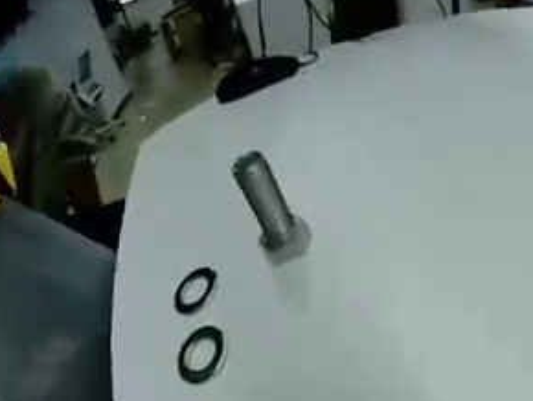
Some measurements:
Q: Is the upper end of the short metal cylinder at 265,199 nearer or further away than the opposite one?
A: Nearer.
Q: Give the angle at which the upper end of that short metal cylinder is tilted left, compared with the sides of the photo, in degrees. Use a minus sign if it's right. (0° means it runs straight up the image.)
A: 25
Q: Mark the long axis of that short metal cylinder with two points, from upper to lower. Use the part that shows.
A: 245,154 and 286,245
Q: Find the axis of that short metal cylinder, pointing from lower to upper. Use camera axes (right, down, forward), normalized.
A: (-0.37, -0.76, -0.54)
